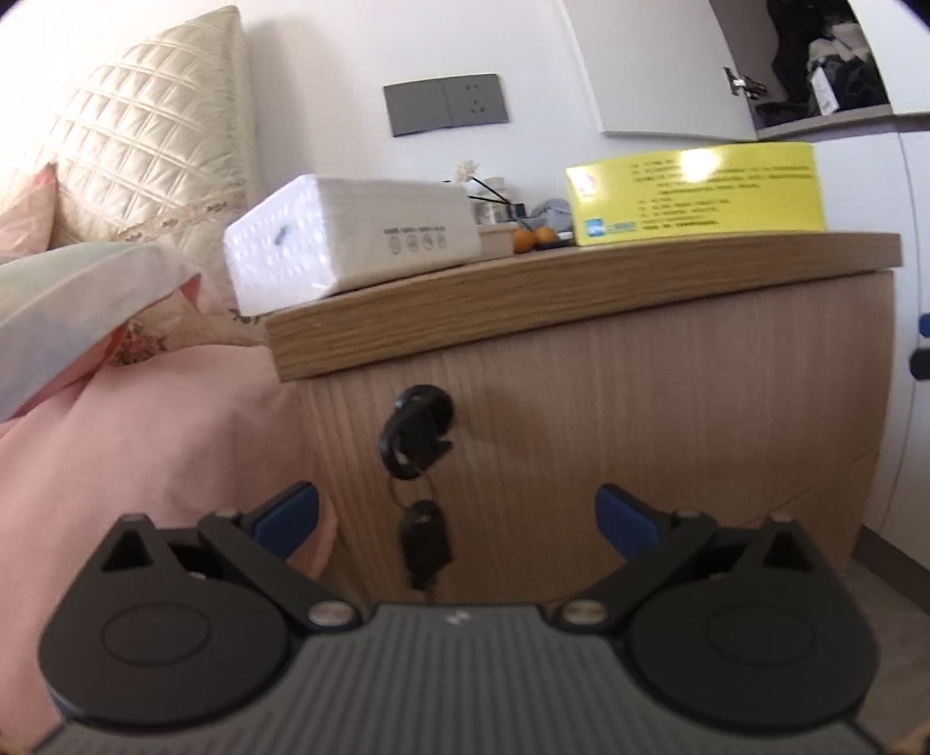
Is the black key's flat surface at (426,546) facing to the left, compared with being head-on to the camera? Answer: nope
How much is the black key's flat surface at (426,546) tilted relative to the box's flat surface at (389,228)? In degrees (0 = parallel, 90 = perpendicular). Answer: 9 deg
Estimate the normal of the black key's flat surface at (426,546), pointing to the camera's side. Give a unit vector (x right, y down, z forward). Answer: (0.76, -0.13, -0.64)
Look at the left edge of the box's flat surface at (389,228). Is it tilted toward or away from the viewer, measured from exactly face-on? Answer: toward the viewer
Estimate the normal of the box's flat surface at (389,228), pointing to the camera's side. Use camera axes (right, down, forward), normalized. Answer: (0.84, -0.05, -0.53)
